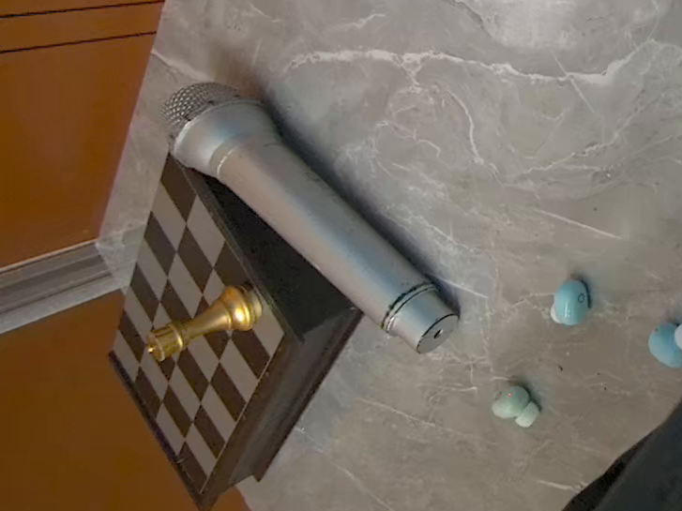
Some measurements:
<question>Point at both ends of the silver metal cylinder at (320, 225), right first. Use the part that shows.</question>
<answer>(446, 337) and (173, 93)</answer>
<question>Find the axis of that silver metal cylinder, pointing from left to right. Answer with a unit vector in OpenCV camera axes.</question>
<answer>(0.58, 0.62, -0.53)</answer>
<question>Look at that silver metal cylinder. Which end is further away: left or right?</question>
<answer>The left end</answer>
